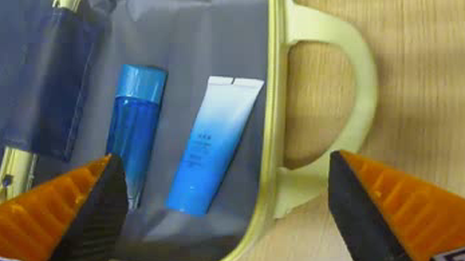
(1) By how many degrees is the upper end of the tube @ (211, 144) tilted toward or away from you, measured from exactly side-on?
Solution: away by 7°
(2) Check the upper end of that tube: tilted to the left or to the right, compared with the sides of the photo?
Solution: right
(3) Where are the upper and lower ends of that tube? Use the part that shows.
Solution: (239, 73) and (182, 214)
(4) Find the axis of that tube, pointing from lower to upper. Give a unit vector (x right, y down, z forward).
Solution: (0.31, -0.94, 0.16)
